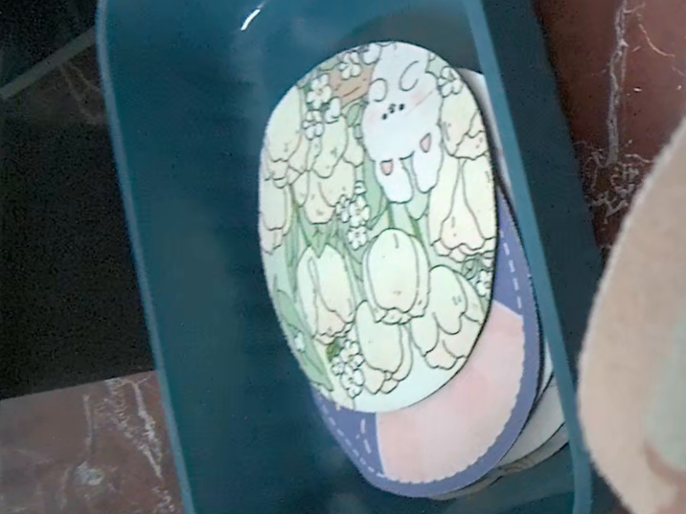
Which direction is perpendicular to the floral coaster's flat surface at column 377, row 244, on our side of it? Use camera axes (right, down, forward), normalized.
x=-0.81, y=0.05, z=-0.58

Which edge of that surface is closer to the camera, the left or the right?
Right

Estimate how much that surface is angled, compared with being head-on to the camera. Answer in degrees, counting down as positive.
3

